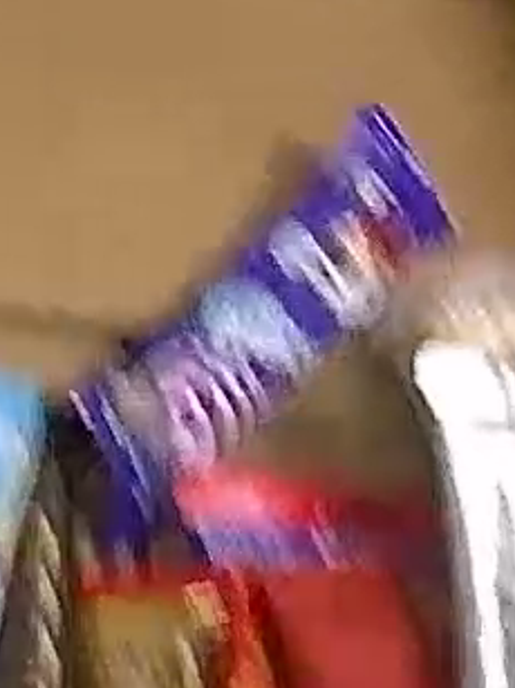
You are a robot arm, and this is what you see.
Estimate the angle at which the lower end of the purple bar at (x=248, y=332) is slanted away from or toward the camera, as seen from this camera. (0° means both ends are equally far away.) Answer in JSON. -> {"direction": "toward", "degrees": 37}
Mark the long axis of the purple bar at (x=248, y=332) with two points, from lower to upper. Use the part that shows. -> (x=66, y=516) and (x=427, y=148)
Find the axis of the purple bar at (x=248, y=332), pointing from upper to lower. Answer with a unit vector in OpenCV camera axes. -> (-0.57, 0.57, -0.59)
